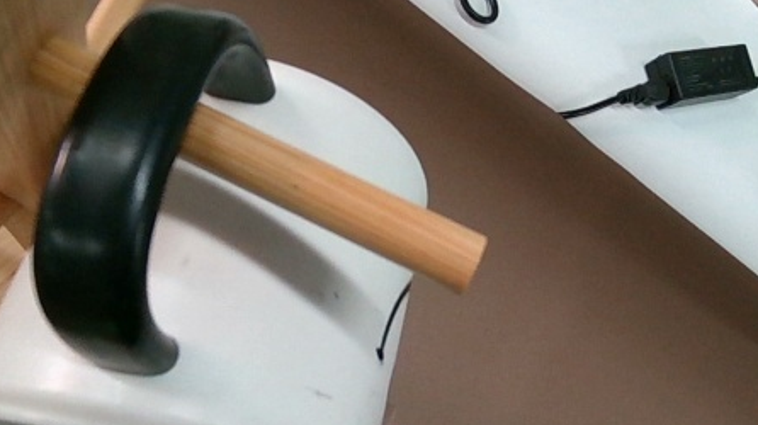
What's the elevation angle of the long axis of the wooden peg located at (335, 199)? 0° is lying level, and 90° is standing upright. 22 degrees
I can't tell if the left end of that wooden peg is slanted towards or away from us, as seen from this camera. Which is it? away
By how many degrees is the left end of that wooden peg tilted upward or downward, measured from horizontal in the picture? up by 26 degrees
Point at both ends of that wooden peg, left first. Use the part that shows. (186, 127) and (476, 268)
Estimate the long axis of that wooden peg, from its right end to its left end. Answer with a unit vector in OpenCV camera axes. [-0.89, -0.43, 0.15]
